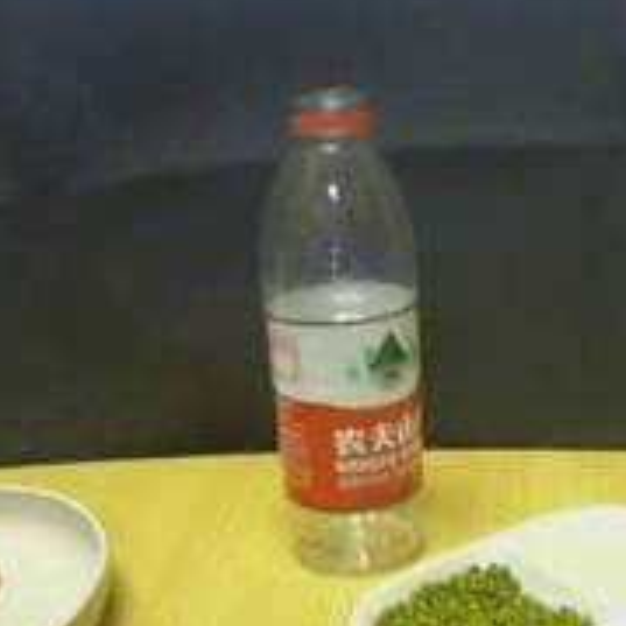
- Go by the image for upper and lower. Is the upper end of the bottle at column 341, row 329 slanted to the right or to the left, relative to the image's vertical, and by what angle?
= to the left by 3°
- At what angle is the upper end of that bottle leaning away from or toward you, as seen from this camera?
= toward me by 8°
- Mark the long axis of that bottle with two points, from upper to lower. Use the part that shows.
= column 328, row 88 and column 357, row 572
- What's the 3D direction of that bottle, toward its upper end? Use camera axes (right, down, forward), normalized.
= [-0.06, -0.99, -0.11]
